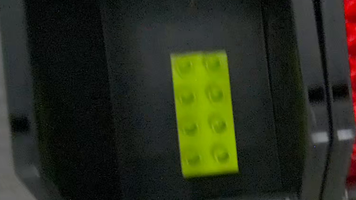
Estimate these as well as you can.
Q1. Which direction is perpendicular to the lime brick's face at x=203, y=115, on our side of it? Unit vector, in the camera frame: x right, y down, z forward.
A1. [-0.22, -0.28, -0.93]

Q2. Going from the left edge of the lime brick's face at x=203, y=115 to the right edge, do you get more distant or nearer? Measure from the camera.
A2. nearer

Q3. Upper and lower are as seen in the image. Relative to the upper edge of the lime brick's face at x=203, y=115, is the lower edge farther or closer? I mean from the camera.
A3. closer

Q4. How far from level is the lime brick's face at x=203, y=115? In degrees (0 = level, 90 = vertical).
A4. 3 degrees

